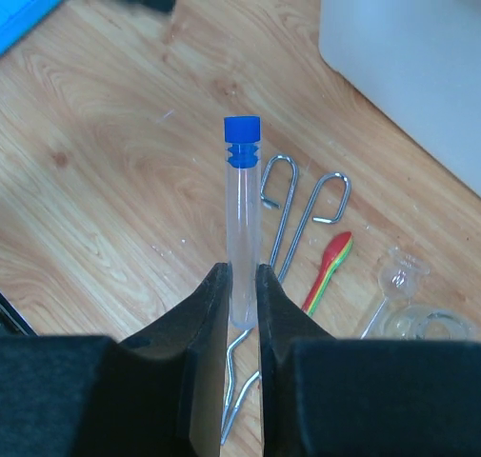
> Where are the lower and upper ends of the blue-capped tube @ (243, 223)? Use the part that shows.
(243, 329) and (243, 116)
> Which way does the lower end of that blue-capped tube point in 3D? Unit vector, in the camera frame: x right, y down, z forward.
x=0.00, y=0.95, z=0.31
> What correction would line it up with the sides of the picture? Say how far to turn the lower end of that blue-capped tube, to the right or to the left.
0°
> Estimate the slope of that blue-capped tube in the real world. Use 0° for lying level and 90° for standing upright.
32°
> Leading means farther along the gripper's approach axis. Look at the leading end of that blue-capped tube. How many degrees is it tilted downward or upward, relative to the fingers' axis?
up by 58°
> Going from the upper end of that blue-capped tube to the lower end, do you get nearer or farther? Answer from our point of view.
farther
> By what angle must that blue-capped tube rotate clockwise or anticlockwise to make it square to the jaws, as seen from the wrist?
turn it anticlockwise by 1°
